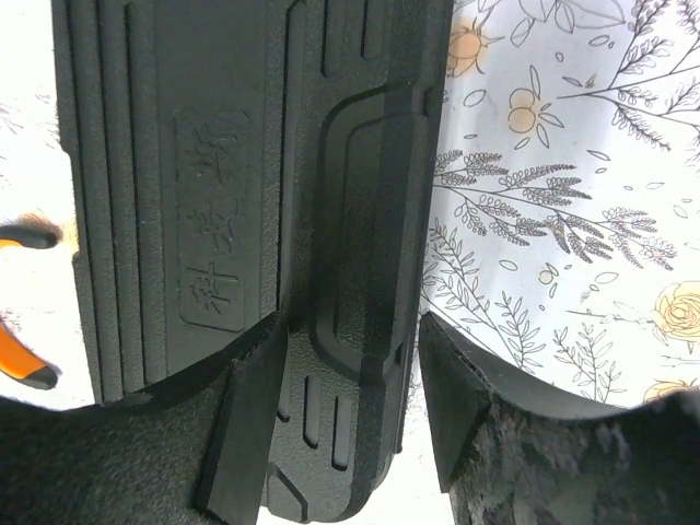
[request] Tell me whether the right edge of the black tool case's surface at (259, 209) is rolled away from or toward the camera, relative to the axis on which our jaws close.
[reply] toward the camera
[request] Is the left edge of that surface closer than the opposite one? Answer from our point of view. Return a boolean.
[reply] false
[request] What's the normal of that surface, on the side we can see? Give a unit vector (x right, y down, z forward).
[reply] (-0.30, 0.22, -0.93)
